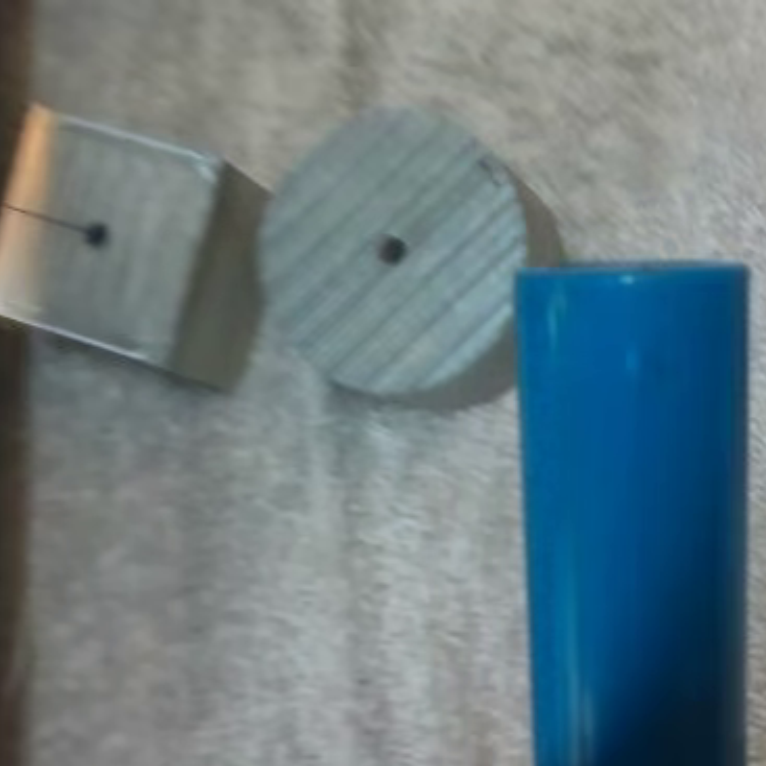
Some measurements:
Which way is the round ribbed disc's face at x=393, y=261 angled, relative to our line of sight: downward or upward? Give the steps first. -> Normal (right, down, forward): (-0.38, -0.08, -0.92)
Result: Upward.
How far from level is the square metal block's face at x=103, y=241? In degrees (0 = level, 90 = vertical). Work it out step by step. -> Normal (right, down, forward): (-0.38, -0.09, -0.92)
Up: (-0.37, -0.11, -0.92)
Result: 1 degree.
